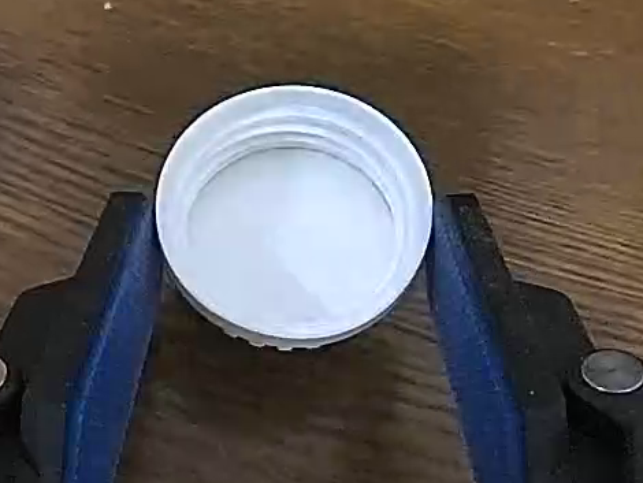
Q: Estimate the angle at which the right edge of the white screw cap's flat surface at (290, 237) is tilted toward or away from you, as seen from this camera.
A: away from me by 6°
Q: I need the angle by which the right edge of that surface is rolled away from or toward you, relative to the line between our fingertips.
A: away from me by 6°
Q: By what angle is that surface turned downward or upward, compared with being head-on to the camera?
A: upward by 17°
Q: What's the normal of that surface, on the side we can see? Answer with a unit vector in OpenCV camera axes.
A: x=0.14, y=-0.29, z=-0.95
